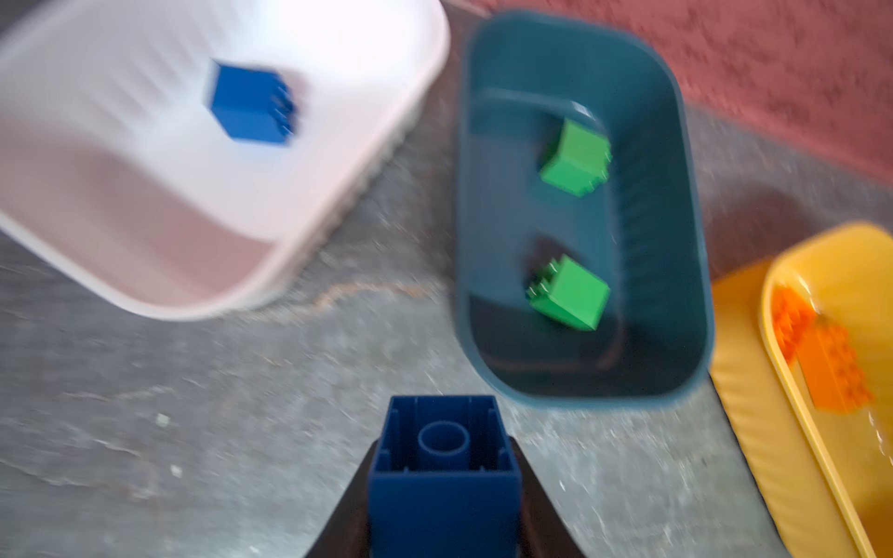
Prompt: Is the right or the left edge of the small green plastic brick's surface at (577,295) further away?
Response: The right edge

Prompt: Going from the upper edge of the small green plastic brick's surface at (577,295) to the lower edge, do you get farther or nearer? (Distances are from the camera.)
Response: Nearer

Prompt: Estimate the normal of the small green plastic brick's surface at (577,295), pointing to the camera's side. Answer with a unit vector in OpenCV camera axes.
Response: [0.20, -0.18, -0.96]

